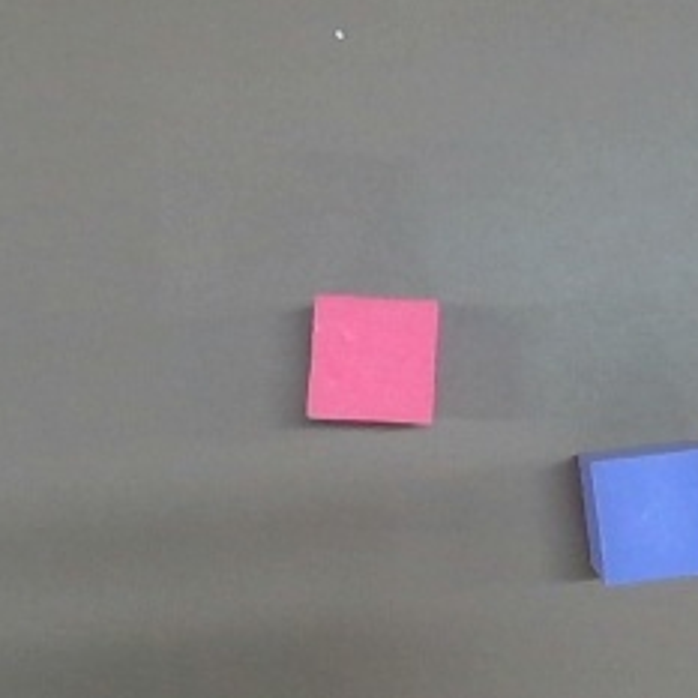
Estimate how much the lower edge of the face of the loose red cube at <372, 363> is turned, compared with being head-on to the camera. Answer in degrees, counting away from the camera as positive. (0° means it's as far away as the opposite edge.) -1
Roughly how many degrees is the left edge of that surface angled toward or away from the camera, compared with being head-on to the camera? away from the camera by 4 degrees
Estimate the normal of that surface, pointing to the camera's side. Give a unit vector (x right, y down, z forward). [-0.08, -0.03, -1.00]
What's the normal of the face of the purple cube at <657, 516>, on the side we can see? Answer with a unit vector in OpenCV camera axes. [-0.11, -0.02, -0.99]
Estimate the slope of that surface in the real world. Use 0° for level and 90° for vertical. 2 degrees
